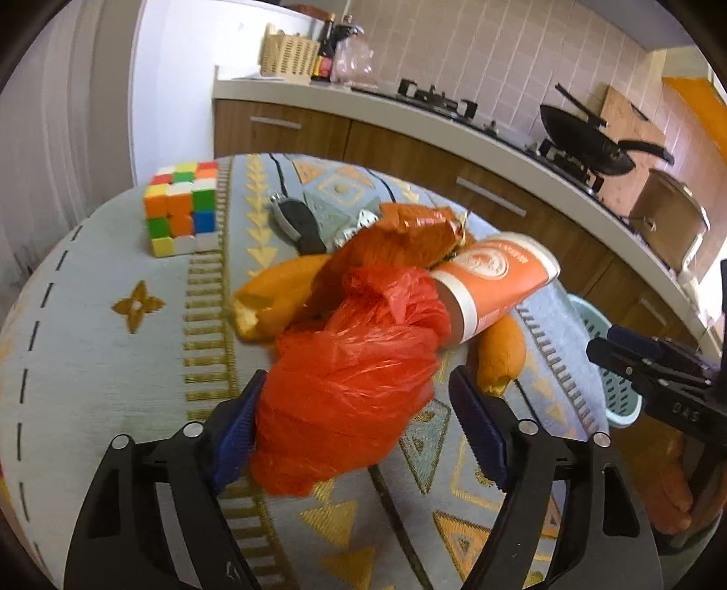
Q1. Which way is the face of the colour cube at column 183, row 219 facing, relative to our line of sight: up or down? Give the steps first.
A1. Normal (right, down, forward): x=0.39, y=0.74, z=-0.55
Result: down

